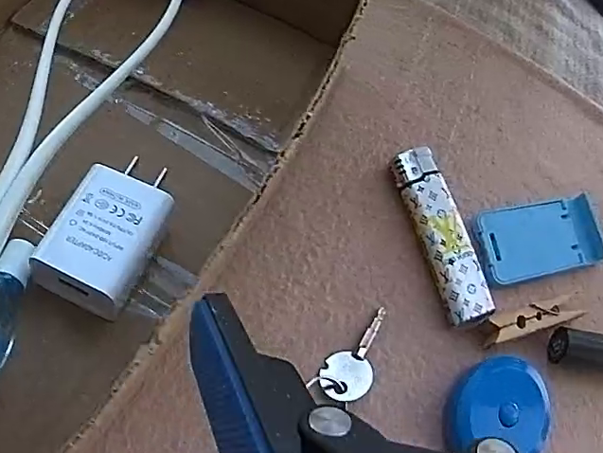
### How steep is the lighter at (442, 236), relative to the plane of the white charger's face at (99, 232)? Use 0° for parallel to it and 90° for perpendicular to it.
5 degrees

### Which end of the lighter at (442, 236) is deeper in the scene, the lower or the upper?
upper

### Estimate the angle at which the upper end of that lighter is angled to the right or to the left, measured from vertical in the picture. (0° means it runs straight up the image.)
left by 20 degrees

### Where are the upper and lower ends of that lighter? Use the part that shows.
(407, 149) and (472, 323)

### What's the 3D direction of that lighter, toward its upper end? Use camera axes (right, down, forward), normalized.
(-0.29, -0.89, 0.36)

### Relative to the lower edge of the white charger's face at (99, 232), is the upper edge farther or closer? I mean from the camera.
farther

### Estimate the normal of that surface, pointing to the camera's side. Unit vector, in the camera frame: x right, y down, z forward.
(0.24, -0.50, -0.83)

